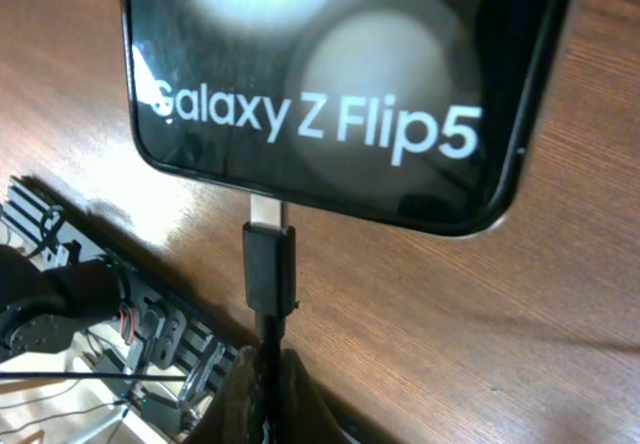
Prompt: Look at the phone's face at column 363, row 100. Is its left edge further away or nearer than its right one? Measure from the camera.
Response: Further away.

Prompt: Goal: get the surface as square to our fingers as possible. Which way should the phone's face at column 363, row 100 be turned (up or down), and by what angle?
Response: Turn it 5 degrees down.

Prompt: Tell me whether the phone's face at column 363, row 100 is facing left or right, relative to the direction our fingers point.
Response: Left.

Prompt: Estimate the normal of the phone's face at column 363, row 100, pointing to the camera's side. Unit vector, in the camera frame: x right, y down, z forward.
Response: [-0.39, 0.29, -0.87]

